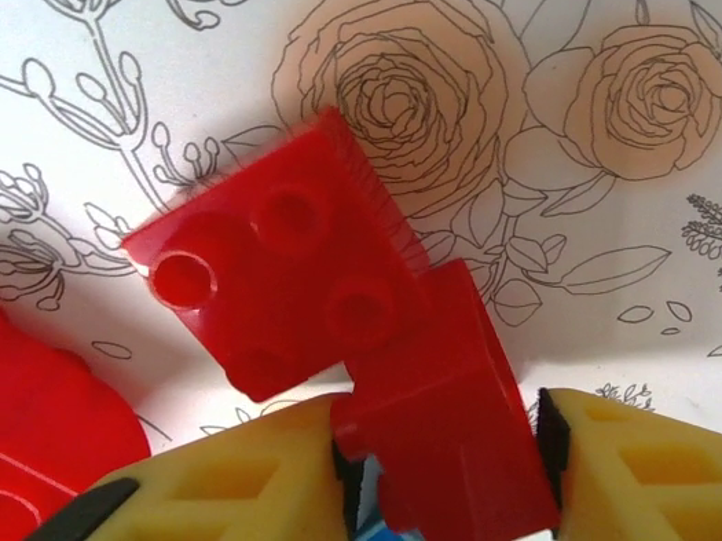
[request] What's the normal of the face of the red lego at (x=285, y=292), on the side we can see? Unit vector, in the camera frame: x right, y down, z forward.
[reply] (0.01, 0.40, -0.92)
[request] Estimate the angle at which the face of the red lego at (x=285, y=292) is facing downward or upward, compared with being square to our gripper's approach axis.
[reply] 7 deg upward
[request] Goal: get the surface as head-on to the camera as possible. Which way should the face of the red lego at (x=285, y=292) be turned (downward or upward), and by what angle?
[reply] turn it 26 deg upward
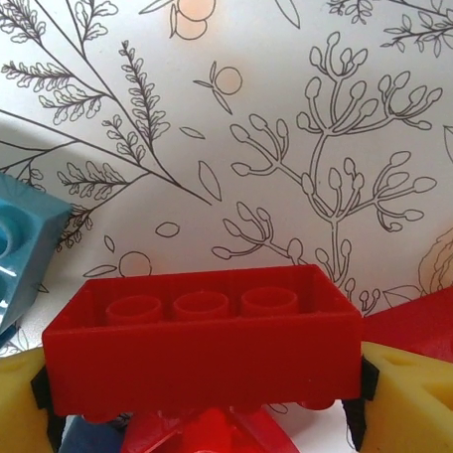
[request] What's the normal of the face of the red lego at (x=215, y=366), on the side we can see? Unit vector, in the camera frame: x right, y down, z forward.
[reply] (0.07, 0.22, -0.97)
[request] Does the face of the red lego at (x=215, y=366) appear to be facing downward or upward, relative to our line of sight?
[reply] downward
